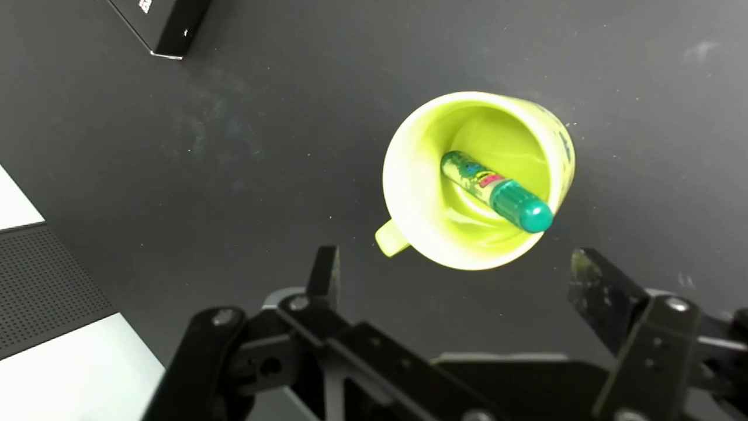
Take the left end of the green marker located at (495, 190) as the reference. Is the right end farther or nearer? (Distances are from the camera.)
Nearer
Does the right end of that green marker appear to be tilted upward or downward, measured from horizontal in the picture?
Down
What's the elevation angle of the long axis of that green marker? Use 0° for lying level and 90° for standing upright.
51°
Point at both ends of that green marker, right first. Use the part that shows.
(549, 227) and (444, 155)
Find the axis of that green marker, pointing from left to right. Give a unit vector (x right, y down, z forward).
x=0.17, y=0.33, z=-0.93
